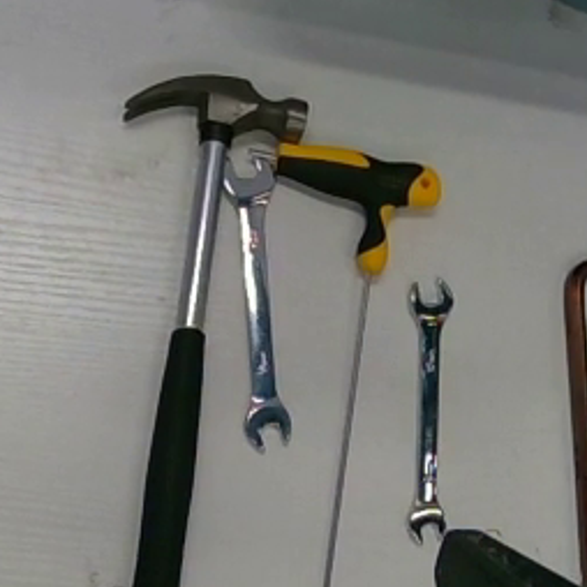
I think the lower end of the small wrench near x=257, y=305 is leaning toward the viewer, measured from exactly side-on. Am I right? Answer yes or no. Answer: Yes.
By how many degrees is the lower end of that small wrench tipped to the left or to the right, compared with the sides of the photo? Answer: Right by 4°.
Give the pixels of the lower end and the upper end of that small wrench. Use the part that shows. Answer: x=268, y=451 and x=246, y=154
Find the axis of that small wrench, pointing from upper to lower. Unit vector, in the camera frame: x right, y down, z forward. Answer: (0.08, 0.96, -0.26)
